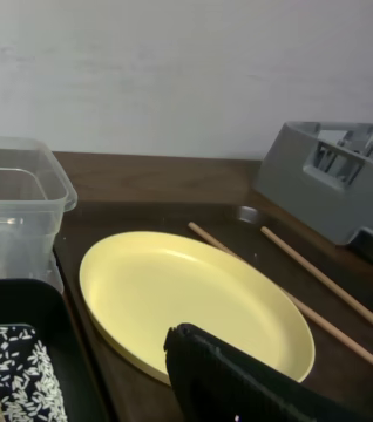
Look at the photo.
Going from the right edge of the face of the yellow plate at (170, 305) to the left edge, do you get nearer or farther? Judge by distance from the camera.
nearer

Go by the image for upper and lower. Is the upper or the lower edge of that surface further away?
upper

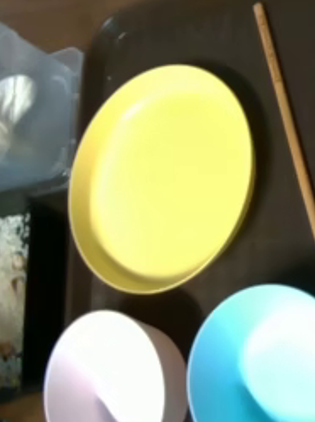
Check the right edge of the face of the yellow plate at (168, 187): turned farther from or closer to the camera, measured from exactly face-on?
closer

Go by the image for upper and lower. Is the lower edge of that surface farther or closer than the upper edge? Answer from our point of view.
closer

